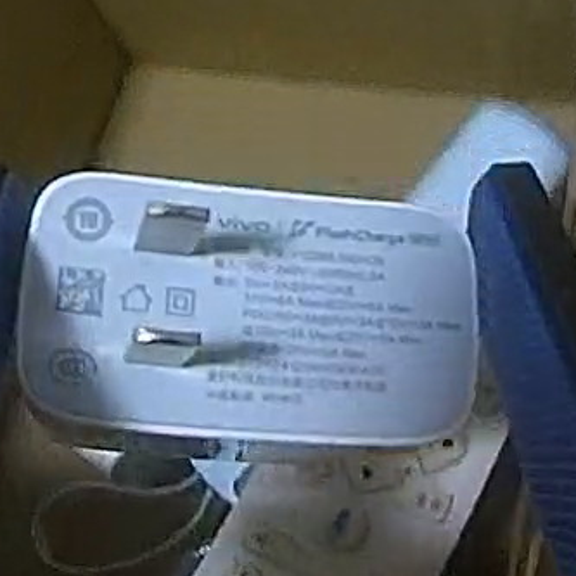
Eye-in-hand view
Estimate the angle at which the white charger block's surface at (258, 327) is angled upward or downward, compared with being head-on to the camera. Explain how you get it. Normal (right, down, forward): (0.17, 0.01, -0.99)
Result: 3 degrees down
